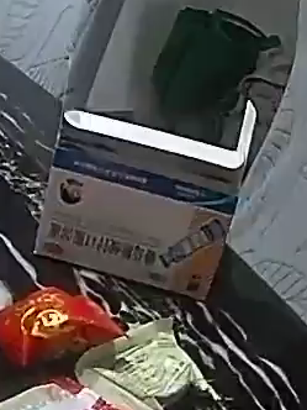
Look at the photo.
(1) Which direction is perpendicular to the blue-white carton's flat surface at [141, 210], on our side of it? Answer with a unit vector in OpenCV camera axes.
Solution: (0.02, 0.38, -0.92)
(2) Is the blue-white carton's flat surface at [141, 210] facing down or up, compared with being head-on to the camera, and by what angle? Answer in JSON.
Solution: {"direction": "down", "degrees": 23}
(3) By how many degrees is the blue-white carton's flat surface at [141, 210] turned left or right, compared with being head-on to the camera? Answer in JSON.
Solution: {"direction": "none", "degrees": 0}
